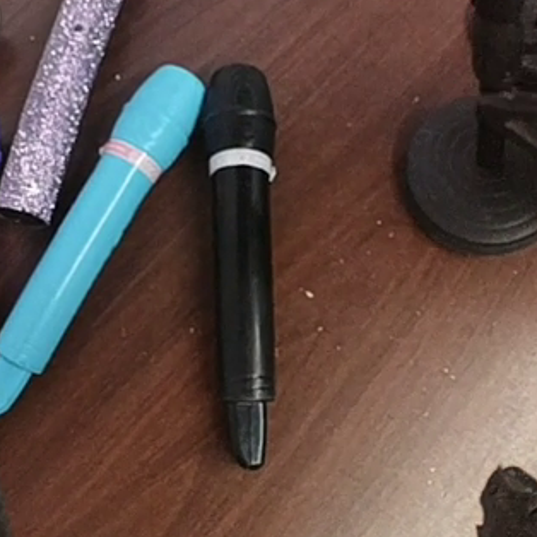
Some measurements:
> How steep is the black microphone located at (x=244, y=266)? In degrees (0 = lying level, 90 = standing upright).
4°
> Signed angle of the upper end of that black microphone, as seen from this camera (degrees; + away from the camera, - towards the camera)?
15
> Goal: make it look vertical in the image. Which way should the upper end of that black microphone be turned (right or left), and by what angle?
turn it right by 2°
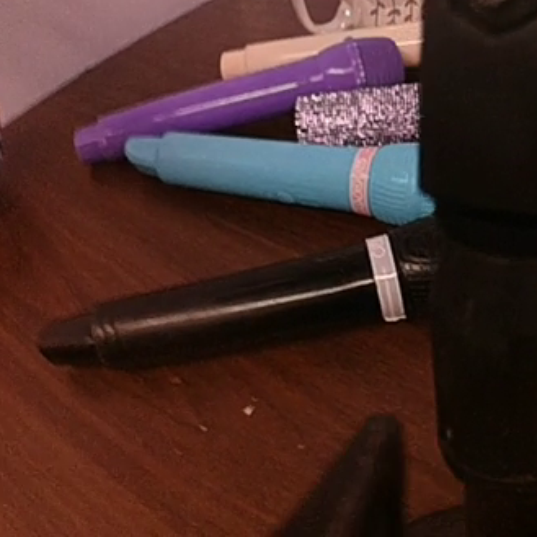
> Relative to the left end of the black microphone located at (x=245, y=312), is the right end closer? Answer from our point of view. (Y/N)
Y
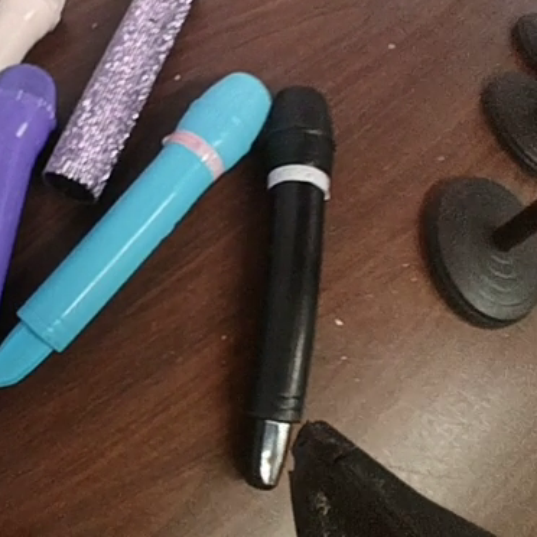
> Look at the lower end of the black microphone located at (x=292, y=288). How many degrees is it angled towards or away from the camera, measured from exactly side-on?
towards the camera by 18°
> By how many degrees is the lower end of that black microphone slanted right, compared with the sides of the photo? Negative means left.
-5
